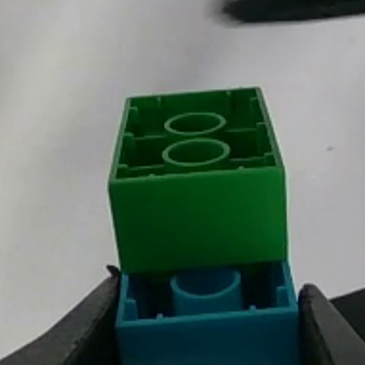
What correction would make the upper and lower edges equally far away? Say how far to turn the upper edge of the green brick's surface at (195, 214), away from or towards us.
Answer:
turn it 25° away from us
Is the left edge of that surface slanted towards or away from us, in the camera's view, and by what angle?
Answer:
0°
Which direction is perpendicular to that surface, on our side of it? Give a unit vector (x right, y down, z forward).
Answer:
x=-0.01, y=0.39, z=-0.92
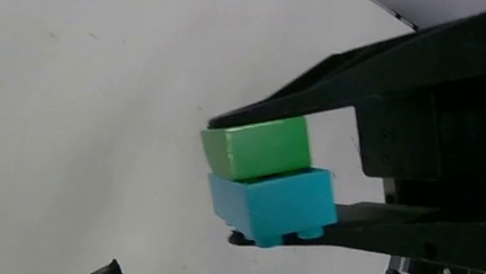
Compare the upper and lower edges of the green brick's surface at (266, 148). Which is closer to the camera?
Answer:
lower
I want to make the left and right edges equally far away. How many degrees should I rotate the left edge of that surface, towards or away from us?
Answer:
turn it 14° away from us
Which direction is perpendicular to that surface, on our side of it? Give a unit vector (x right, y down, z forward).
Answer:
x=0.20, y=-0.21, z=-0.96
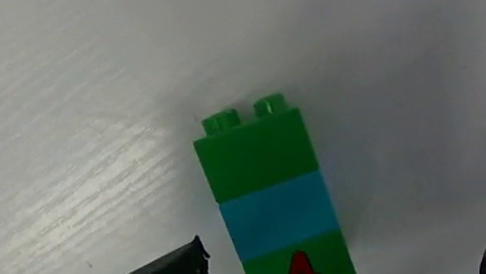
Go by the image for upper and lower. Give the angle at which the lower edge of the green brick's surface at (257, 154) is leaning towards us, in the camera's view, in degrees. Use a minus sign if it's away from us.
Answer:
-8
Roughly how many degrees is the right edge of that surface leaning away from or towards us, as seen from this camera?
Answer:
2° towards
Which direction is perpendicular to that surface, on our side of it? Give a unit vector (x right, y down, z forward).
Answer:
x=-0.05, y=0.10, z=-0.99
